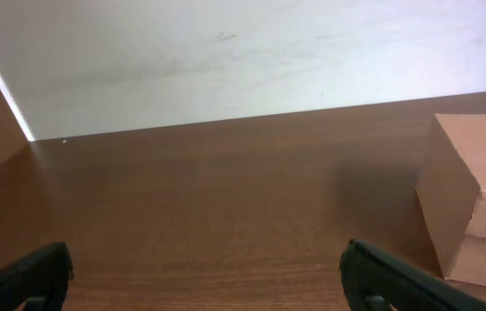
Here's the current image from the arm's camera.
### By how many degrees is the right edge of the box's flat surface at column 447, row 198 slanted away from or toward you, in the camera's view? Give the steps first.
Normal (right, down, forward): (-0.95, -0.06, 0.29)
Result: 73 degrees toward

